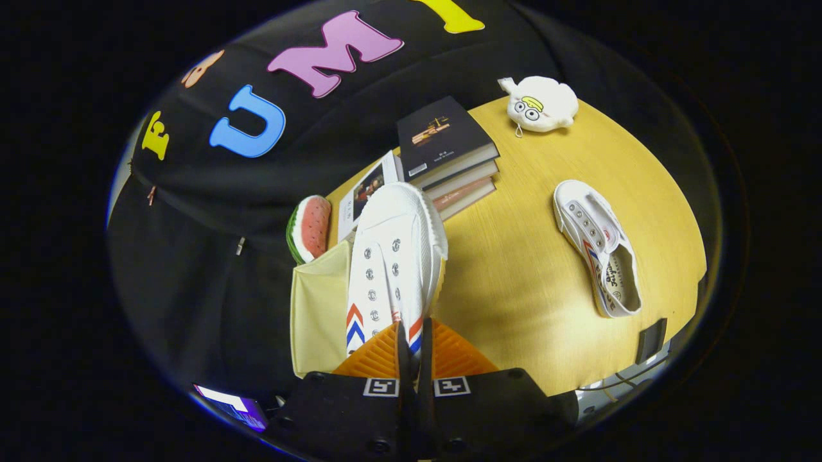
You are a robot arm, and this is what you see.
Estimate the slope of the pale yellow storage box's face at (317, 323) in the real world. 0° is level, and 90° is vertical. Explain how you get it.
Normal (right, down, forward): [0.69, -0.32, -0.65]
Up: [-0.60, -0.39, -0.70]
Result: 80 degrees
